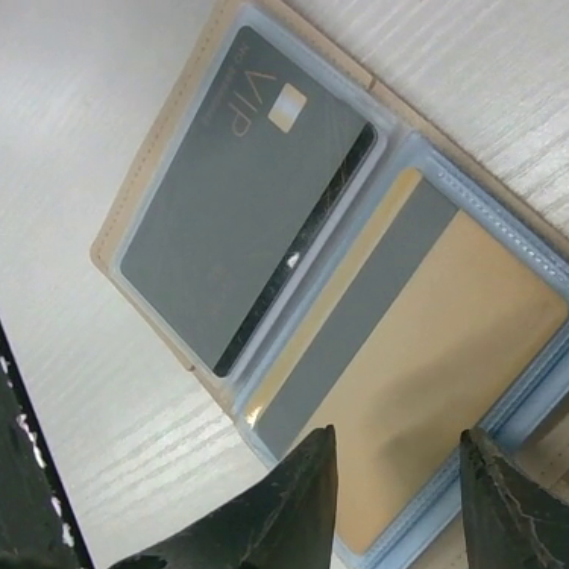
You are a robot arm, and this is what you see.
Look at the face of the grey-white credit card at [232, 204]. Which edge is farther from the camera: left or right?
Left.
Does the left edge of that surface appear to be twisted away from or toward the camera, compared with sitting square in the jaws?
Away.
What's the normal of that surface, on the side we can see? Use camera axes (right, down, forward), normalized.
x=-0.62, y=-0.02, z=-0.79
